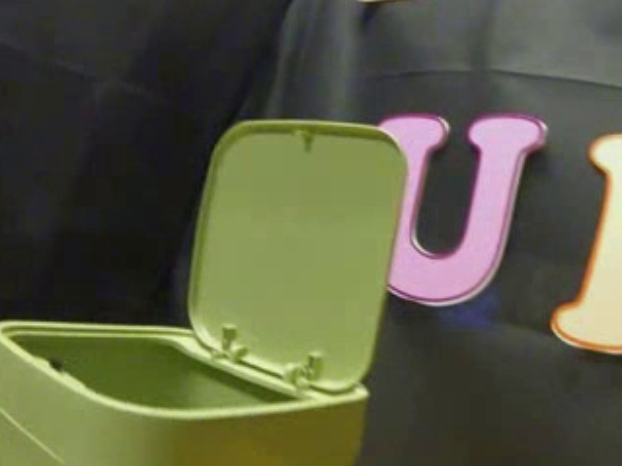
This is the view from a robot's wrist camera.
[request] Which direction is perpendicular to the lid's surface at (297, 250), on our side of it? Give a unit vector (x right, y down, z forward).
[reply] x=-0.63, y=-0.09, z=-0.77
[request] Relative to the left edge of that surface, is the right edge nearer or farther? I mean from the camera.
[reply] nearer
